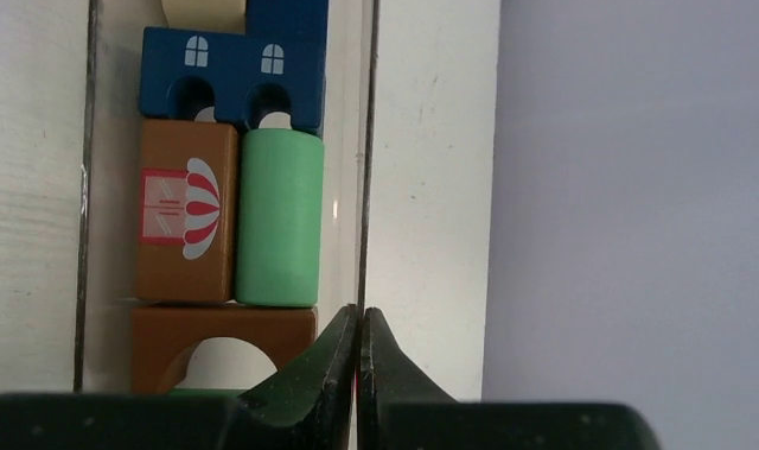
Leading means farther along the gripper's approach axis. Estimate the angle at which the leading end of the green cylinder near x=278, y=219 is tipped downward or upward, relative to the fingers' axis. Upward by 38°
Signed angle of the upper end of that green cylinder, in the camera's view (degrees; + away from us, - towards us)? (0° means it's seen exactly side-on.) 7
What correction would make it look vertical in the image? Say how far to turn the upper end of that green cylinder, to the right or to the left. Turn it to the left by 4°
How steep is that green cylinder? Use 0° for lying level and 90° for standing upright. 1°
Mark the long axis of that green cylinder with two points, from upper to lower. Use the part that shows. x=285, y=129 and x=272, y=306
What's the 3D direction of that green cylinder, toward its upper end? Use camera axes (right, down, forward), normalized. [0.06, -0.99, 0.12]
